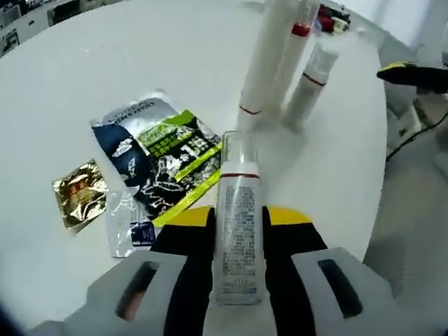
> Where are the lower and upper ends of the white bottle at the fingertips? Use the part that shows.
(236, 304) and (240, 131)
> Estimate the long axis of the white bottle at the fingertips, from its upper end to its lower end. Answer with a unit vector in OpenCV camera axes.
x=-0.06, y=0.87, z=-0.49
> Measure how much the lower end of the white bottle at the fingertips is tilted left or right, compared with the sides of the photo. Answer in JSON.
{"direction": "left", "degrees": 1}
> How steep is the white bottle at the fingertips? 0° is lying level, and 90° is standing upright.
1°
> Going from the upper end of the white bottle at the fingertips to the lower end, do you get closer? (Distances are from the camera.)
yes
